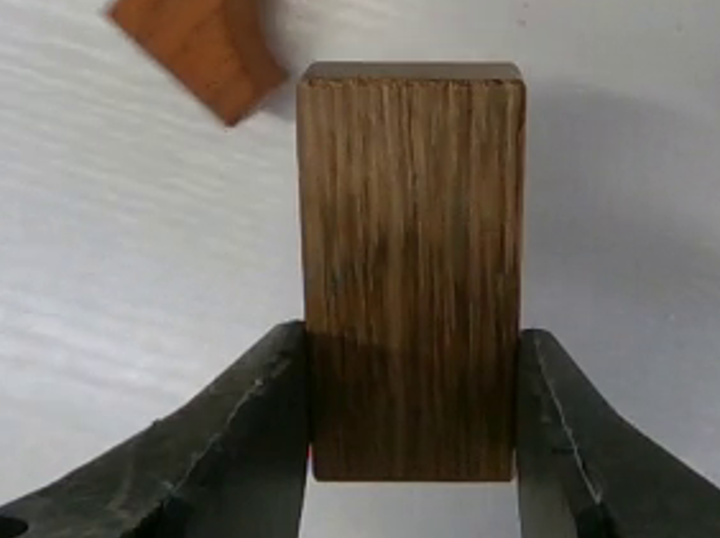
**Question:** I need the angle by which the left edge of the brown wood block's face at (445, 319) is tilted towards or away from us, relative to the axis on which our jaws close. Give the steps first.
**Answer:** Normal (right, down, forward): [-0.09, 0.32, -0.94]
Line between the fingertips: [1.00, 0.01, -0.10]
Result: 0 deg

